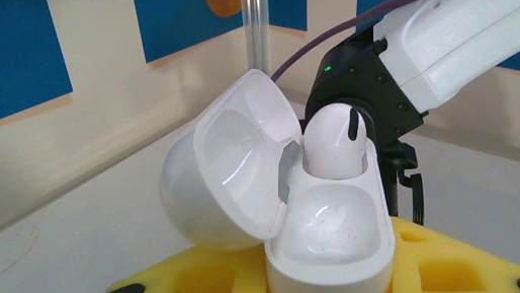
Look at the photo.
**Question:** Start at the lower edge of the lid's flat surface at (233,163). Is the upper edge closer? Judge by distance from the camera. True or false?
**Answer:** False.

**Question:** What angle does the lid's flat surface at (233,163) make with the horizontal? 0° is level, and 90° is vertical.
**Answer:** 52°.

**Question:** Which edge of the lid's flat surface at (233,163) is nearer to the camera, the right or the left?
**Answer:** Left.

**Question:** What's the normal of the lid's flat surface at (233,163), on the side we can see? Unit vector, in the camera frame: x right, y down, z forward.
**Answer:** x=0.73, y=-0.54, z=-0.42

